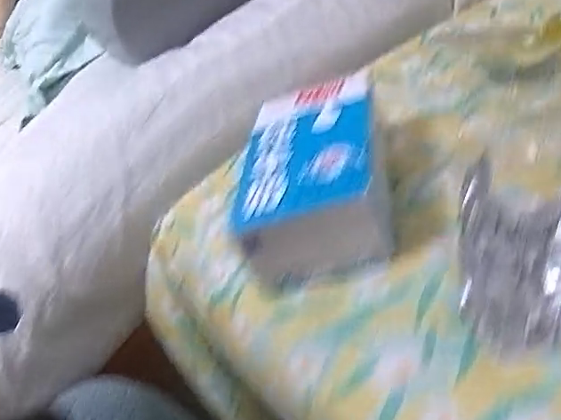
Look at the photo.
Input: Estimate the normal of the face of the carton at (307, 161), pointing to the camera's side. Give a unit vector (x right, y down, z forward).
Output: x=-0.41, y=-0.72, z=-0.57
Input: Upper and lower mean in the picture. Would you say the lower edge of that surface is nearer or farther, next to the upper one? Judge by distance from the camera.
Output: Nearer.
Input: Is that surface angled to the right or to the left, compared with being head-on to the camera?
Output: To the left.
